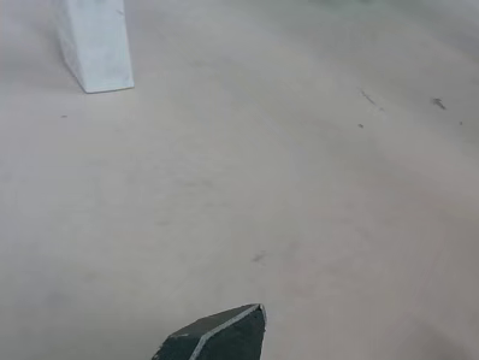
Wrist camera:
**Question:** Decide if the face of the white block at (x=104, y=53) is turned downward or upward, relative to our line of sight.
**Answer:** downward

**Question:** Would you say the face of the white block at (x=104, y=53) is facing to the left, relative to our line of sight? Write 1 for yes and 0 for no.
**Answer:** 0

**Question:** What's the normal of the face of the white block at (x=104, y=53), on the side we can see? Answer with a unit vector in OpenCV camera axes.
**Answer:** x=0.53, y=0.52, z=-0.67

